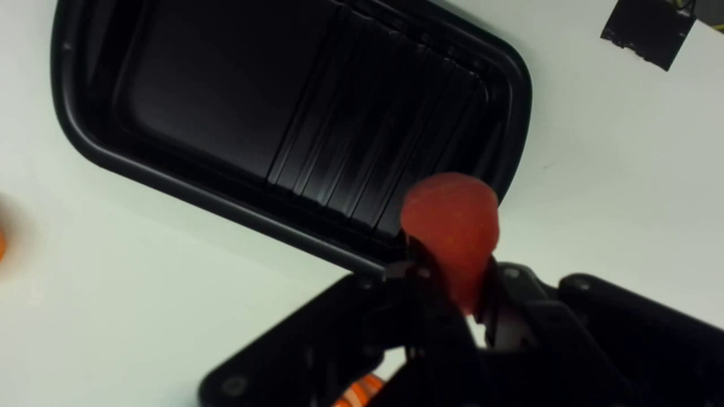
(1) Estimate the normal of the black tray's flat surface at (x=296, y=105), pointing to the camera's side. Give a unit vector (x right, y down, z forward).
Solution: (0.03, 0.23, -0.97)
